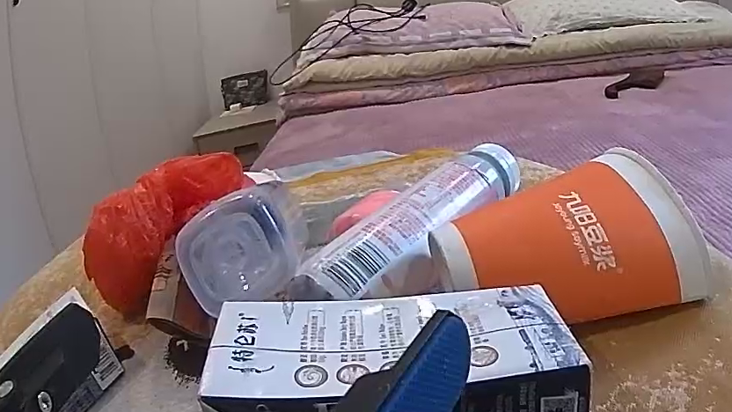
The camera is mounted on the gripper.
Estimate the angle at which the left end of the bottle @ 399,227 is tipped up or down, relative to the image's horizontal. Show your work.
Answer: Ends: left 293,305; right 511,151
Result: down by 35°
